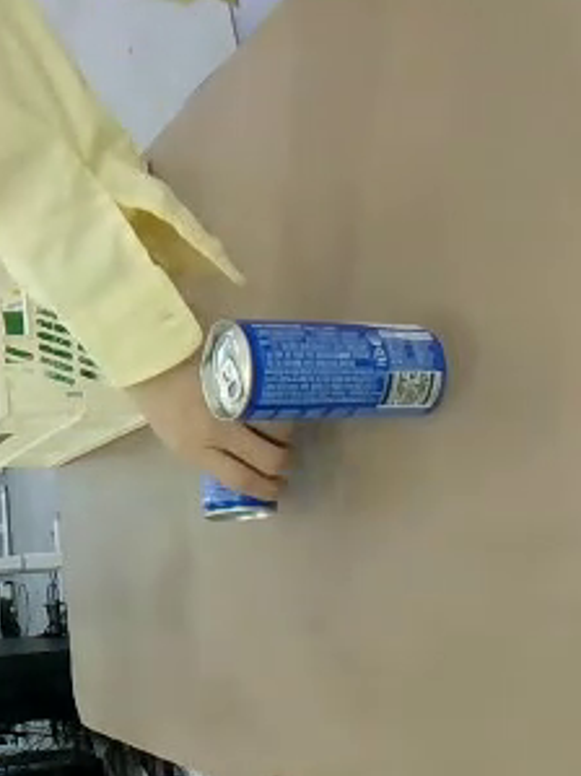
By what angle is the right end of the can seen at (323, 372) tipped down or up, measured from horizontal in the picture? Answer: 1° down
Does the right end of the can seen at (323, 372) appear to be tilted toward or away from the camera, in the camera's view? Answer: away
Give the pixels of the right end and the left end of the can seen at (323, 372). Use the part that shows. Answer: (445, 376) and (201, 371)
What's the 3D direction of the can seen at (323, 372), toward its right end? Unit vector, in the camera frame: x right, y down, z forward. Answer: (0.90, 0.00, 0.43)
